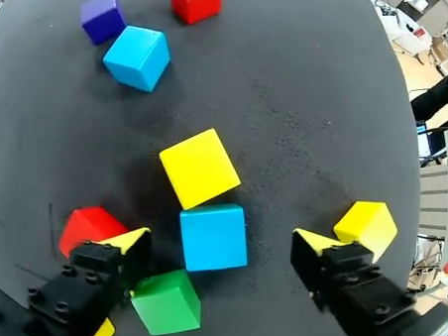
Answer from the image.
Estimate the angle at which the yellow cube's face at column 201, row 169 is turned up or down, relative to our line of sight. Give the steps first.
Normal (right, down, forward): (0.08, -0.07, -0.99)
Result: 3° up
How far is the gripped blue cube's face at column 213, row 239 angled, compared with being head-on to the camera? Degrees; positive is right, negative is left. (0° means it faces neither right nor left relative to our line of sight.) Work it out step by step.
Normal (right, down, forward): (0.11, -0.06, -0.99)
Result: 3
